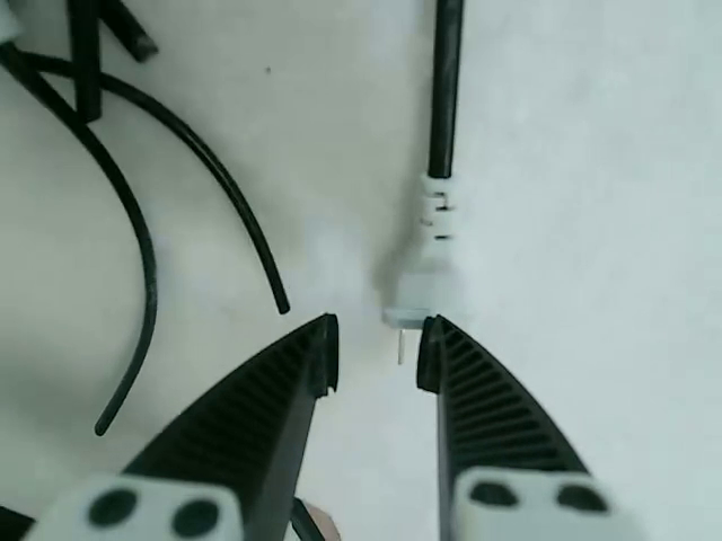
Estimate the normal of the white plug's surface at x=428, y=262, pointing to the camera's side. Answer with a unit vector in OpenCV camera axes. [-0.07, 0.54, -0.84]
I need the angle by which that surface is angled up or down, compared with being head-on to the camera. 32° down
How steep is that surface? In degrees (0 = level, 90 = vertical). 2°
